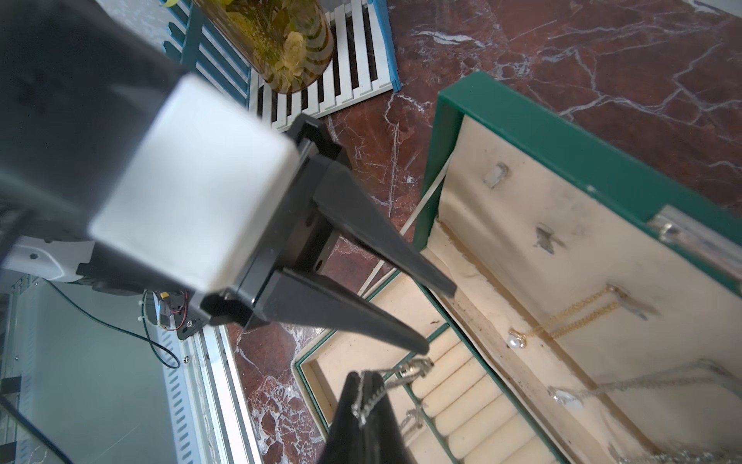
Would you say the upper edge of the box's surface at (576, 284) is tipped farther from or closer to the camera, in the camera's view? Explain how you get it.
Normal (right, down, forward): x=-0.81, y=0.50, z=-0.30
Result: closer
